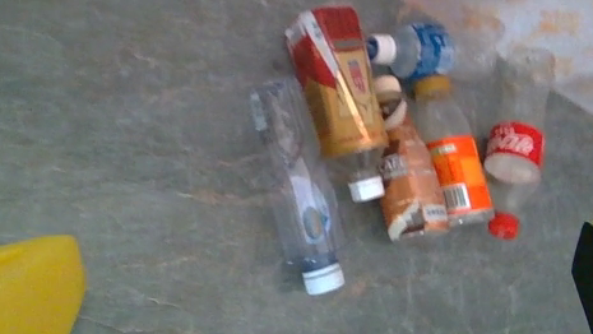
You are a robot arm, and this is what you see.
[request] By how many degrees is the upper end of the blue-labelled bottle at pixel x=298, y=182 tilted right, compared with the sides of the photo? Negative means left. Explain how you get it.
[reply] Ends: upper x=275, y=81; lower x=323, y=293
Result: -13
